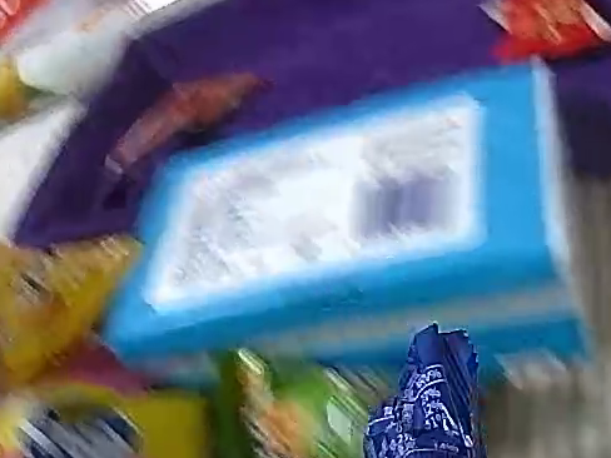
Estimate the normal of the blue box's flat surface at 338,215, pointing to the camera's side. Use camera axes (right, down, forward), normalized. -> x=-0.45, y=-0.63, z=-0.63
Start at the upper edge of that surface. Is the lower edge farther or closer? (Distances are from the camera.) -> Closer
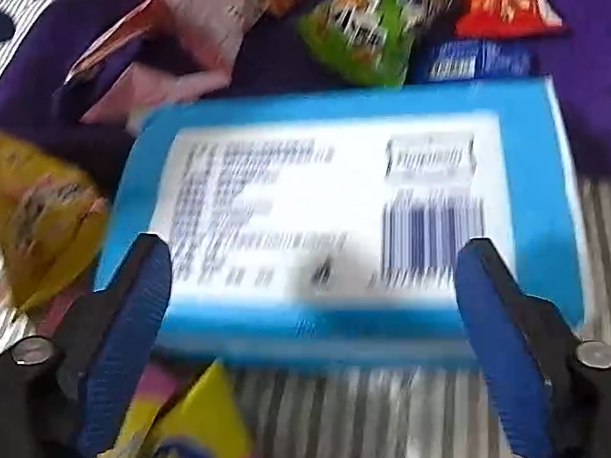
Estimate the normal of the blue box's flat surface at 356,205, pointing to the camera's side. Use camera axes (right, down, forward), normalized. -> x=-0.21, y=-0.43, z=-0.88
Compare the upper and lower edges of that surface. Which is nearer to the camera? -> The lower edge
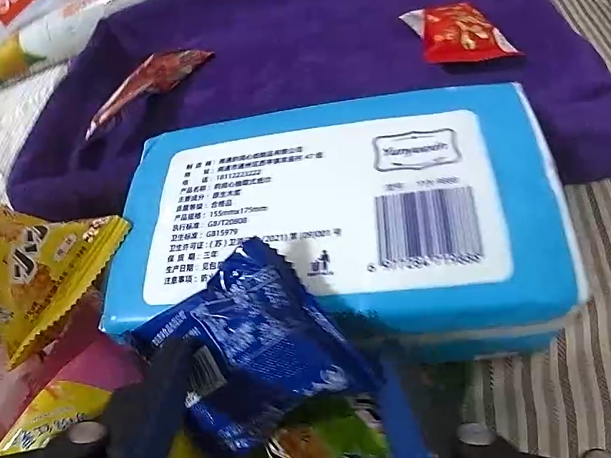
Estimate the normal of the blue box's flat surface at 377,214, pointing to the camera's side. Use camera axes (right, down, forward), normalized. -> x=-0.24, y=-0.48, z=-0.84
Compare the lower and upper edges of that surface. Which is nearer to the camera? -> The lower edge
